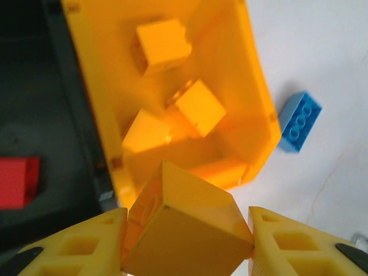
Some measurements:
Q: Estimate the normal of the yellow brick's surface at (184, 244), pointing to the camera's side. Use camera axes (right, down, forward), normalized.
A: (0.09, 0.38, -0.92)
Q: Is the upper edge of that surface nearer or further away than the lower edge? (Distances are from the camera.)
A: nearer
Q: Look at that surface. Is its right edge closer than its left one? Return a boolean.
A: false
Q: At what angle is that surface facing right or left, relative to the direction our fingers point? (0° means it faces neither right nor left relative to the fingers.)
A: 6 degrees right
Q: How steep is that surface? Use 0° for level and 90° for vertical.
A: 28 degrees
